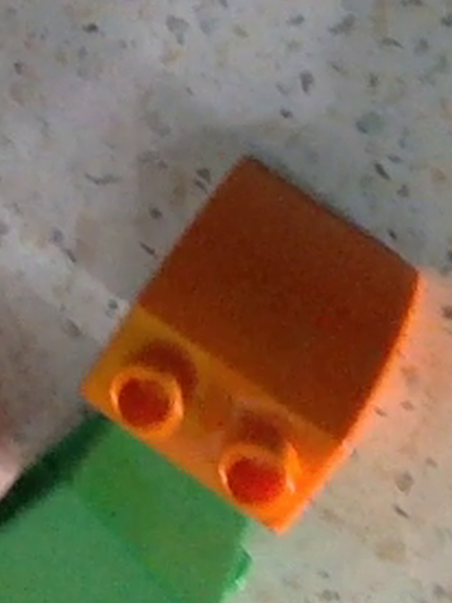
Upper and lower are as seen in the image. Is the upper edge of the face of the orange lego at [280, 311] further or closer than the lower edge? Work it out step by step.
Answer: Normal (right, down, forward): (0.28, -0.50, -0.82)
Result: Further.
